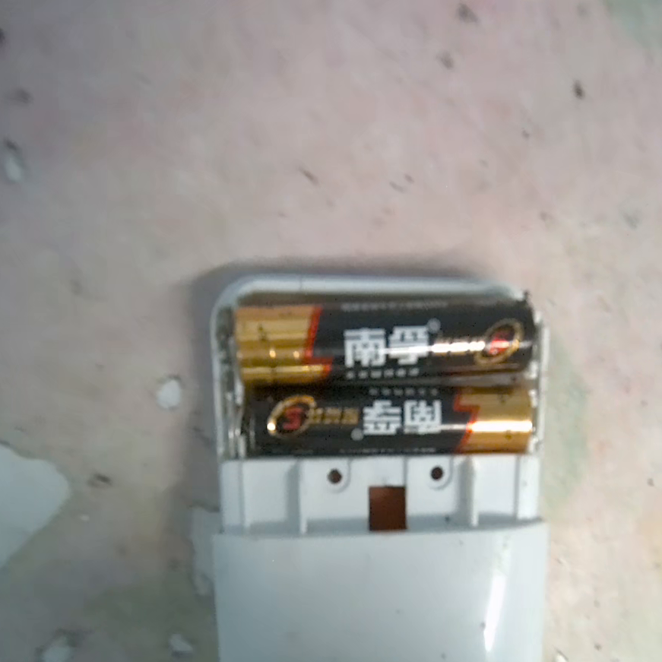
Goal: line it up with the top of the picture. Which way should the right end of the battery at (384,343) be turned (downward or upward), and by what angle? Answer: turn it down by 1 degree
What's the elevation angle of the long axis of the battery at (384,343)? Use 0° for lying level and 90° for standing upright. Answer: 5 degrees
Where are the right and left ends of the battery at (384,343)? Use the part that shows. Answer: (535,339) and (234,346)
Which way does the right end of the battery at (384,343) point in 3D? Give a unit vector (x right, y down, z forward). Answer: x=1.00, y=-0.03, z=0.05
